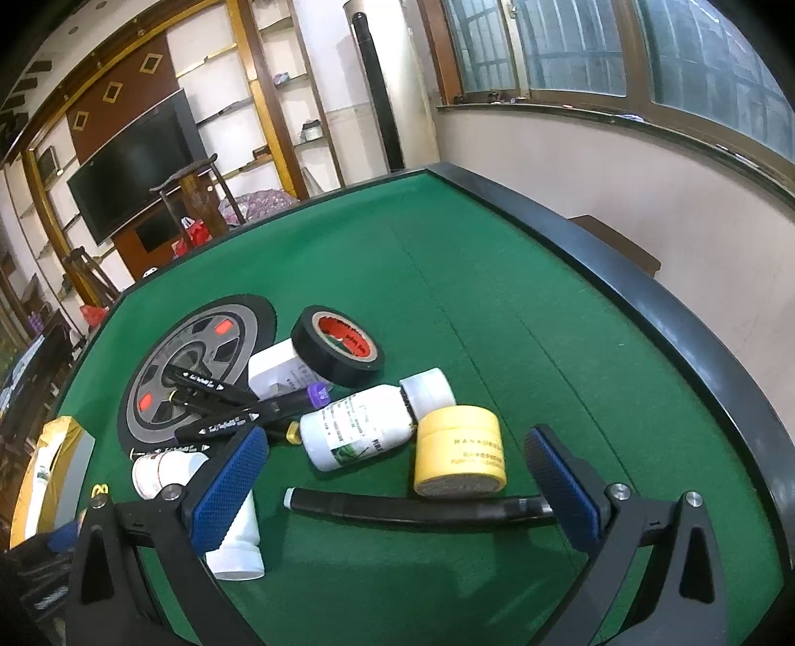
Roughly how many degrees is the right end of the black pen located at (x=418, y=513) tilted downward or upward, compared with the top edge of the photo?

Down by 2 degrees.

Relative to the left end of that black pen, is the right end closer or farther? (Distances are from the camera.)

Closer.

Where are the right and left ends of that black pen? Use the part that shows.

(x=553, y=507) and (x=284, y=496)

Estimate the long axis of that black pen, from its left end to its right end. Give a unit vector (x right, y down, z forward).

[0.97, -0.07, -0.23]

